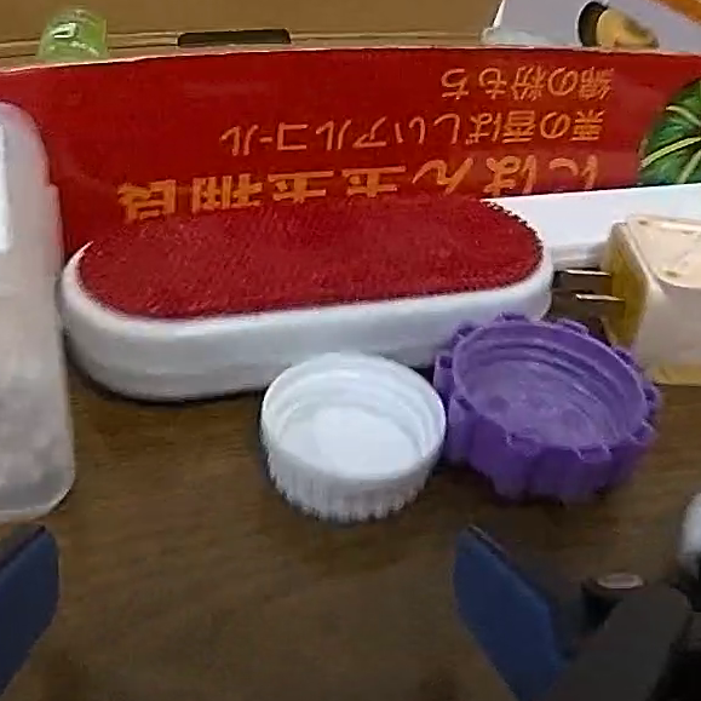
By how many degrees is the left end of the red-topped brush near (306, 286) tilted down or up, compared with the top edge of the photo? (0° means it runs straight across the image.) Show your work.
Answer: Ends: left (65, 332); right (547, 242)
Result: Down by 11°
